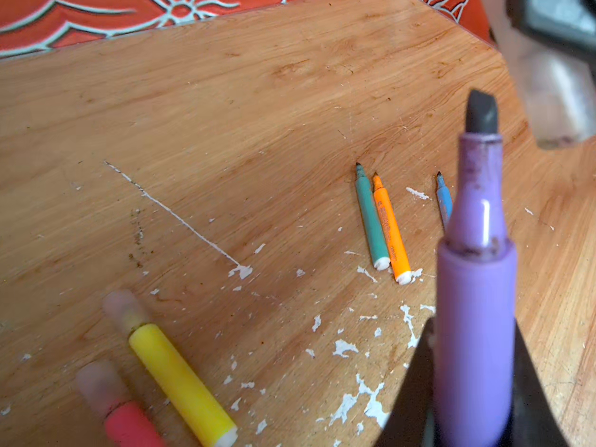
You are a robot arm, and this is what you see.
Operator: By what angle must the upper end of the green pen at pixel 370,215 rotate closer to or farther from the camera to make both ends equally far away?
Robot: Turn it 33 deg closer to the camera.
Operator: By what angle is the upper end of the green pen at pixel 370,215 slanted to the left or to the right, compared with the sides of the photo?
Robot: 14 deg to the left.
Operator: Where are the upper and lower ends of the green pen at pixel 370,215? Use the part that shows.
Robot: 356,163 and 384,269
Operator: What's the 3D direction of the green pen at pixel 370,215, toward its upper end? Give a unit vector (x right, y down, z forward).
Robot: (-0.12, -0.83, 0.55)
